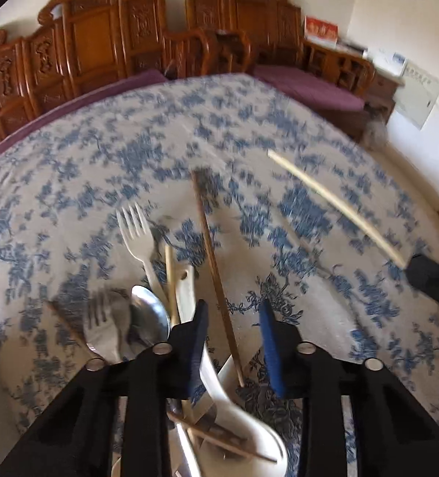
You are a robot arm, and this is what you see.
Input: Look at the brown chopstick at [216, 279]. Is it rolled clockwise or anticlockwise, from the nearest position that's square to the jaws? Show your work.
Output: Ends: upper [193, 170]; lower [244, 387]
Axis, lower to upper (right, down, forward): (-0.21, -0.82, 0.54)
Fingers: (0.05, -0.22, 0.97)
Result: anticlockwise
